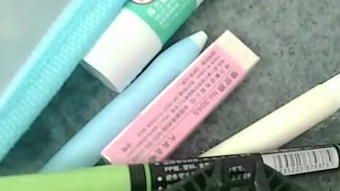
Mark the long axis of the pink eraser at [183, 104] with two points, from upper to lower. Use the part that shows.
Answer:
[244, 41] and [118, 170]
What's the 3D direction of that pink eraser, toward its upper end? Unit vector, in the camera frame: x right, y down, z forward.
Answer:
[0.69, -0.70, 0.18]
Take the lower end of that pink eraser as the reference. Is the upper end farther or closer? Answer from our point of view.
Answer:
farther
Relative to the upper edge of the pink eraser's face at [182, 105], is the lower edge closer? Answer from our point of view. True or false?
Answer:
true
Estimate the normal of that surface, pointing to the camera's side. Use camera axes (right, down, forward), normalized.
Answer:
[0.03, -0.22, -0.97]
